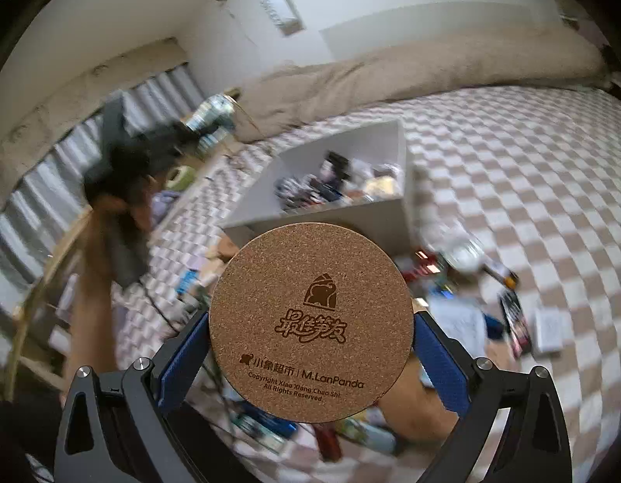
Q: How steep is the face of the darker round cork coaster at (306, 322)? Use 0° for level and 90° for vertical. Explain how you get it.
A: Normal (right, down, forward): (0.00, -0.27, -0.96)
Up: (-0.41, -0.66, -0.63)
Result: 38°.
